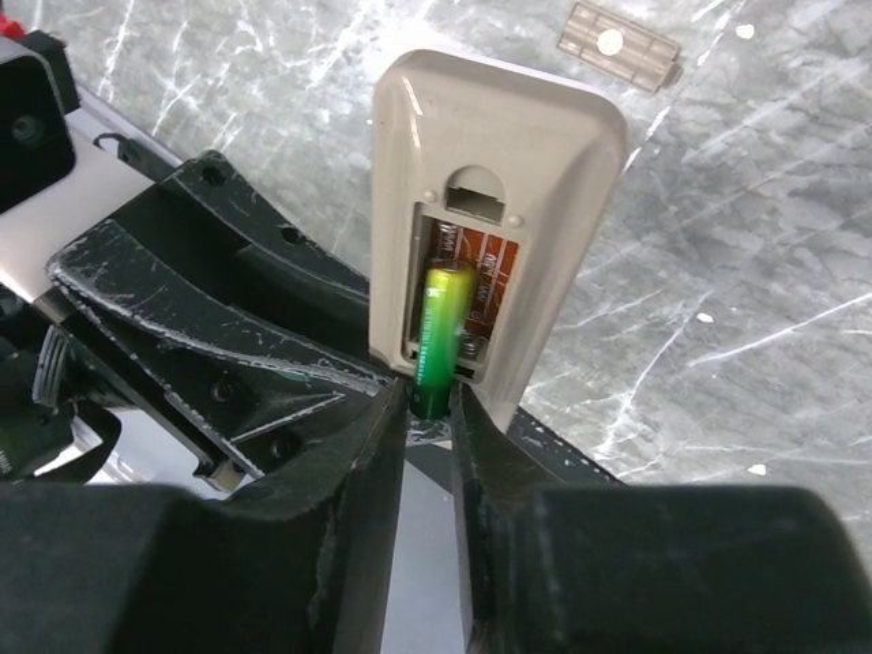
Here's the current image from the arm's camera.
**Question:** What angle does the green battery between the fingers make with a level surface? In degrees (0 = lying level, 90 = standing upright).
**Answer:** 2 deg

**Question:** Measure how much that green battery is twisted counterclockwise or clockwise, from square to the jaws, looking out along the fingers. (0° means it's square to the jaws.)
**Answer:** 10 deg clockwise

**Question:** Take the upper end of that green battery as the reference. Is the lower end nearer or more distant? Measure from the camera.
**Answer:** more distant

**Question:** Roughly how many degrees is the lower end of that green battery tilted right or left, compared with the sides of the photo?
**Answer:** 11 deg left

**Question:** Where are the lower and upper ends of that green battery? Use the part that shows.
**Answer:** x=424, y=419 and x=454, y=260

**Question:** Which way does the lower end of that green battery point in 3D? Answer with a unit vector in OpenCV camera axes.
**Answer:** (-0.14, 0.80, 0.59)

